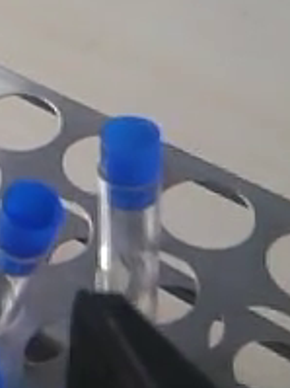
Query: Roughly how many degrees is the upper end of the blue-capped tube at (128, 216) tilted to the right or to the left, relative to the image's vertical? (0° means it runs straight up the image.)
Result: 1 deg to the right
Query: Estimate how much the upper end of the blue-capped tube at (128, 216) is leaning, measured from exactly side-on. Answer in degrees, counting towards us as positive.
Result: 37
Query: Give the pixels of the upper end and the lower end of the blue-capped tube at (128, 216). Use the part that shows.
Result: (130, 117) and (127, 317)
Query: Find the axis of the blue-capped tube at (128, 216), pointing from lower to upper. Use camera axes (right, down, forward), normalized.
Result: (0.03, -0.81, -0.58)
